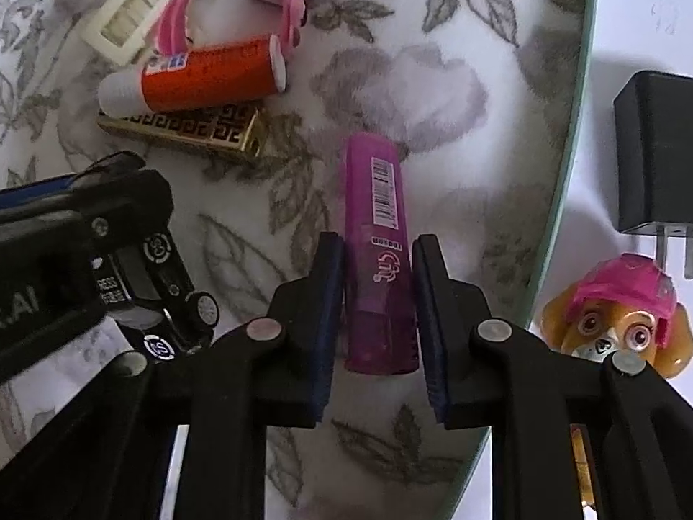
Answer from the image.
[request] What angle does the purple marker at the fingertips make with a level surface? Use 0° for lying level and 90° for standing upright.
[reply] 12°
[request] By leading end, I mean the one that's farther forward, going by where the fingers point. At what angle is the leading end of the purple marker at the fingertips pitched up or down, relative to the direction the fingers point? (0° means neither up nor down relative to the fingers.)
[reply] Up by 40°
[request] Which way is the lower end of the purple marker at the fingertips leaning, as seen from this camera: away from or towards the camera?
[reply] Towards
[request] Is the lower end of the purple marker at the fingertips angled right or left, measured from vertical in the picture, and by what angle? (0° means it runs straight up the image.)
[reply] Right by 3°
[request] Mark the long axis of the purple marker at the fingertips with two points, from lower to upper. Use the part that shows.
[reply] column 383, row 374 and column 371, row 132
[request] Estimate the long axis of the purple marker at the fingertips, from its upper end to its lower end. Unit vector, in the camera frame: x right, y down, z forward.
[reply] x=0.01, y=0.95, z=-0.31
